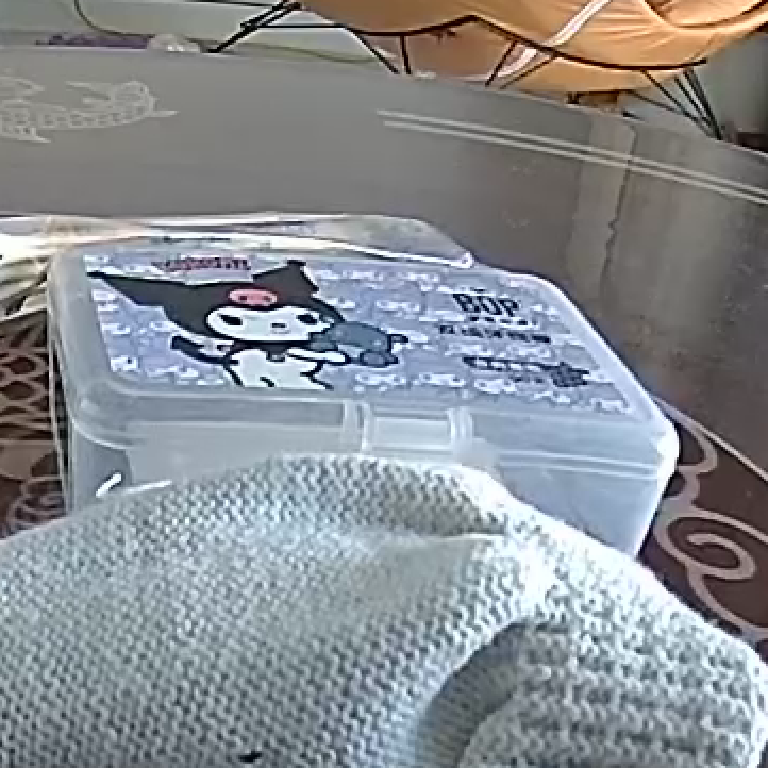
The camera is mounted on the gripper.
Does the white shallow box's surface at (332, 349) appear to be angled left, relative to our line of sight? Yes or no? No
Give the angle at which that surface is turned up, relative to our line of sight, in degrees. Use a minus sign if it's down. 61
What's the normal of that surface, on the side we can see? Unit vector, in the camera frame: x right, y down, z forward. [0.18, -0.85, -0.50]
